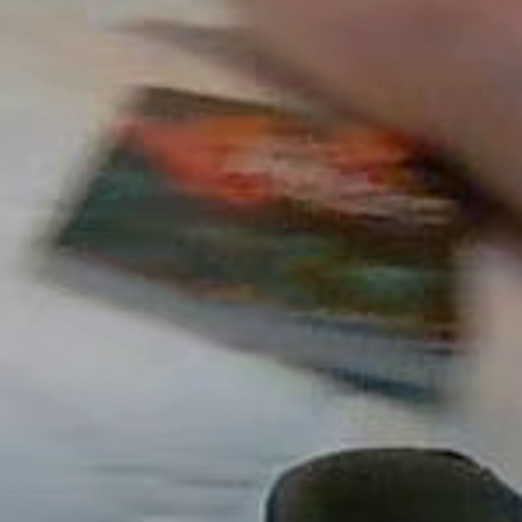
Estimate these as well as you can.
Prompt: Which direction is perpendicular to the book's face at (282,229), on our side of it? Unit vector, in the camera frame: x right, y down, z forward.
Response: x=0.22, y=-0.88, z=-0.42

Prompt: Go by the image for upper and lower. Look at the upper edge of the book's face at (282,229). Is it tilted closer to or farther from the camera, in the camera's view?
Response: Farther from the camera

